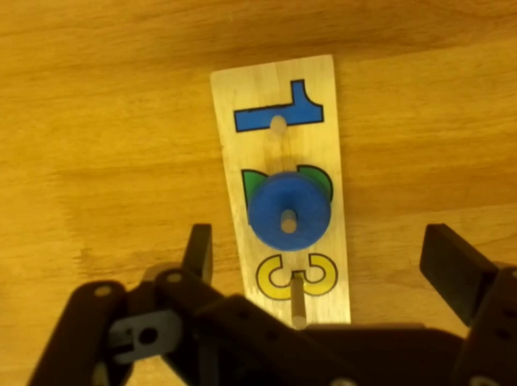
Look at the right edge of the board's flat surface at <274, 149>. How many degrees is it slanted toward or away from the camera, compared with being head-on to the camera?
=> 2 degrees toward
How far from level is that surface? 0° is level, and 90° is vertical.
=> 1 degree
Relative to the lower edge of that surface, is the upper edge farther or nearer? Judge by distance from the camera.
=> nearer
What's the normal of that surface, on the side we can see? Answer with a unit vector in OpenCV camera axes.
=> x=-0.07, y=0.33, z=-0.94
